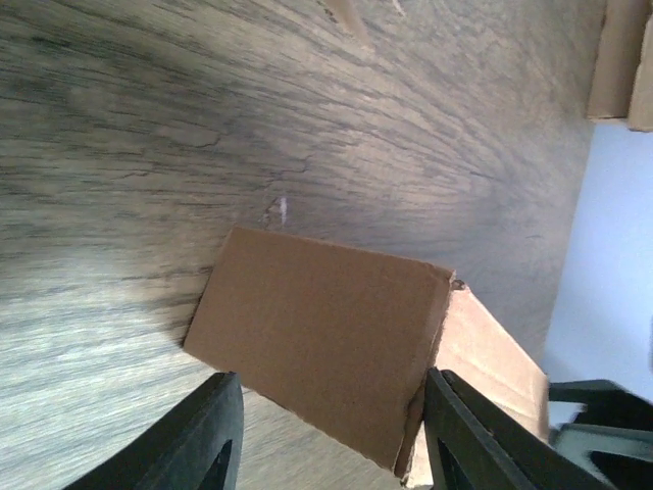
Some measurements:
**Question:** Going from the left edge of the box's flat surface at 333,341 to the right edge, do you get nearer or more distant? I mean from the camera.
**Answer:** Nearer.

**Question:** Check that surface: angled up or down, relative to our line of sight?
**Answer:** Up.

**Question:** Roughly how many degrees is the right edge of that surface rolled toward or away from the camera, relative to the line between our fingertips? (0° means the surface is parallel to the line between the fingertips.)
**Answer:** Toward the camera by 32°.

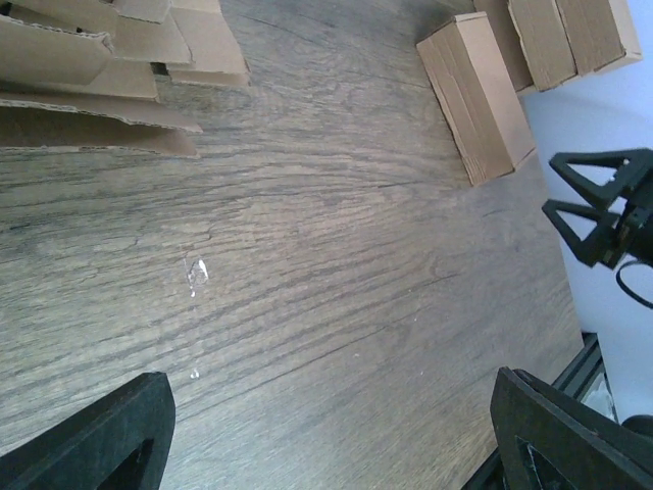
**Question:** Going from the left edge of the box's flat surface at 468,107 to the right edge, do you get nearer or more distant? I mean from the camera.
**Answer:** Nearer.

